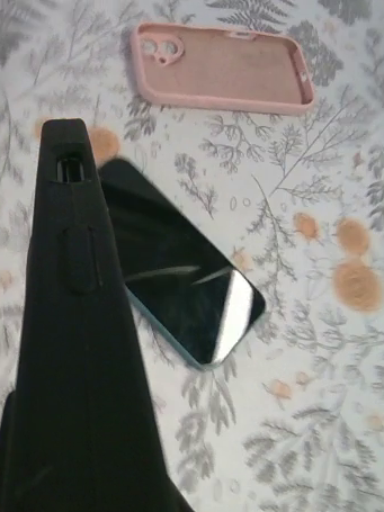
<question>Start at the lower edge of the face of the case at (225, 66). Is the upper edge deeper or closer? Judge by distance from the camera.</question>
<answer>deeper</answer>
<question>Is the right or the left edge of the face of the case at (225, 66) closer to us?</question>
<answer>left</answer>
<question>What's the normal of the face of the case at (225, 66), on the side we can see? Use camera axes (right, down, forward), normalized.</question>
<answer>(0.41, -0.39, -0.83)</answer>
